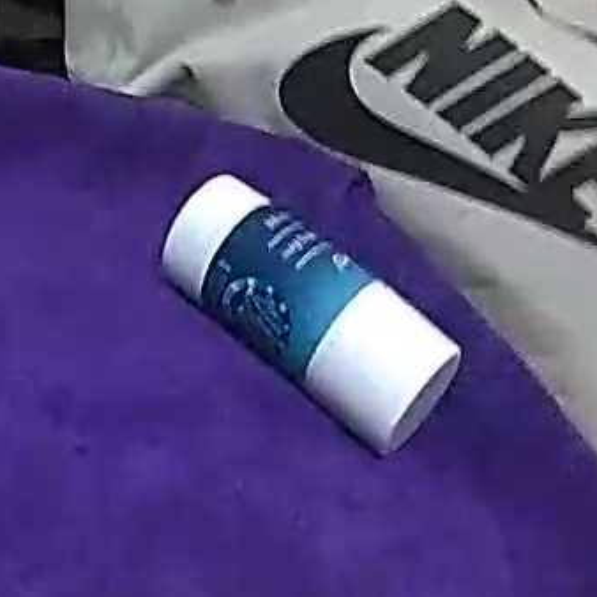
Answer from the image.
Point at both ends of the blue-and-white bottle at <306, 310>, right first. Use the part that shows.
<426, 421> and <178, 208>
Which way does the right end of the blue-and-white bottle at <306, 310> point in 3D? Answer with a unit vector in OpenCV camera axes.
x=0.75, y=0.60, z=-0.27
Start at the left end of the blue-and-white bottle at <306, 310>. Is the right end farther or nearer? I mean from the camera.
nearer
